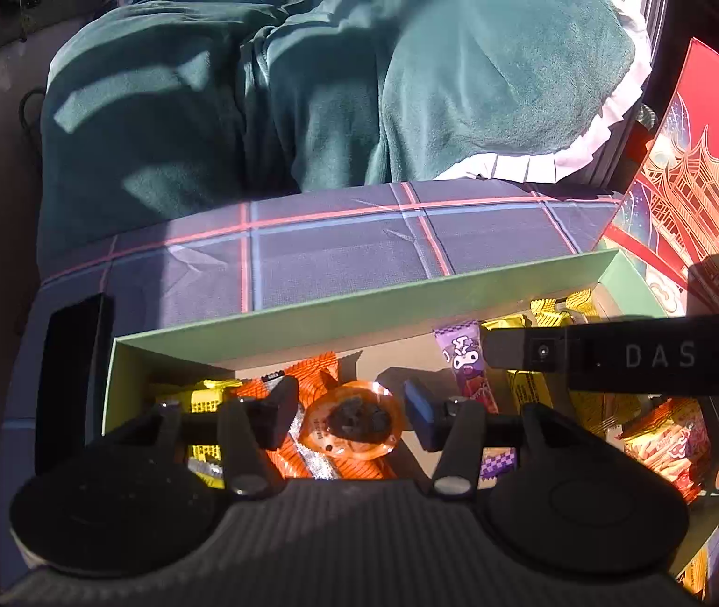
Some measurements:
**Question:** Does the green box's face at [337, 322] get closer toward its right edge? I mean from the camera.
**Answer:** No.

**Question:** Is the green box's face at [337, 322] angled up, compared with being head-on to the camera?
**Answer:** No.

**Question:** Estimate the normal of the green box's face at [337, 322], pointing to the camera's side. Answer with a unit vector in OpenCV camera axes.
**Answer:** [0.24, 0.74, -0.62]

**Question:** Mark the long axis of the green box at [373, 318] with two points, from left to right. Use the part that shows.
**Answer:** [88, 368] and [654, 256]

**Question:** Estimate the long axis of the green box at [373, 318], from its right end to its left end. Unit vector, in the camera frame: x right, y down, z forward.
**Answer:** [-0.97, 0.18, -0.15]

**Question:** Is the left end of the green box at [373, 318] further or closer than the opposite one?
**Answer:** Closer.

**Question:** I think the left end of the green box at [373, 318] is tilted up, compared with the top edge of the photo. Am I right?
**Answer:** No.

